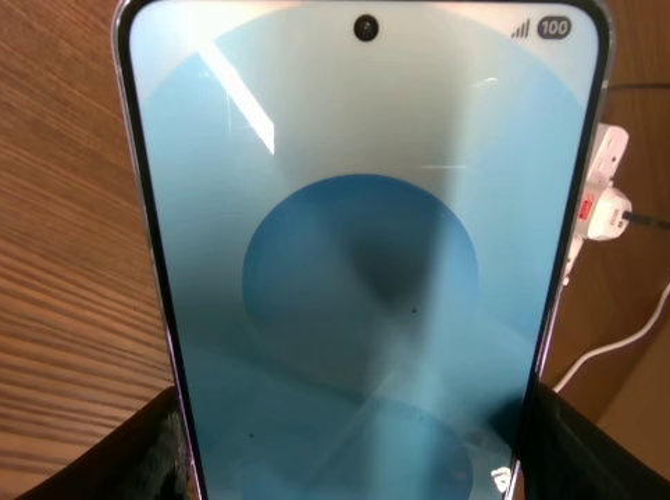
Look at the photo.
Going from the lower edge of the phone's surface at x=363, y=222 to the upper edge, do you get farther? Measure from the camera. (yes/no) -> No
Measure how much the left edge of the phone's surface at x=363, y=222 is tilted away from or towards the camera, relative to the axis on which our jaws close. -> 1 degree towards the camera
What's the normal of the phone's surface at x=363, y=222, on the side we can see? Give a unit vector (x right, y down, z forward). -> (-0.02, 0.36, -0.93)
